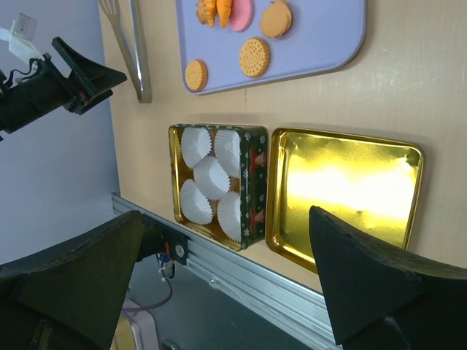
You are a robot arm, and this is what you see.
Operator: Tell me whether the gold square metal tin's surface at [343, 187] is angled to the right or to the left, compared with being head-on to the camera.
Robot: Left
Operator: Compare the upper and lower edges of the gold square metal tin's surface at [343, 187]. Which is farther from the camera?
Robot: Lower
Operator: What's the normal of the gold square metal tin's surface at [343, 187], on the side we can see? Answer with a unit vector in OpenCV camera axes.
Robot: x=-0.72, y=0.17, z=-0.67
